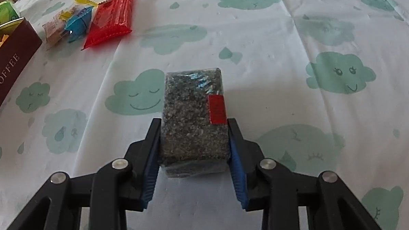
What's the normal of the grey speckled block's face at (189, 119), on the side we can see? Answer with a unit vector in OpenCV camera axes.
(-0.10, -0.46, -0.88)
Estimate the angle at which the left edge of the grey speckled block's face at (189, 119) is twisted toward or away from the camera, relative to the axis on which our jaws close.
Away by 8 degrees.
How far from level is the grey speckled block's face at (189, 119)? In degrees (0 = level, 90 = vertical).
3 degrees.
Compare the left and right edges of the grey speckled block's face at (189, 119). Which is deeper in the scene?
Left.
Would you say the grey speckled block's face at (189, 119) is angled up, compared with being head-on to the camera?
Yep.
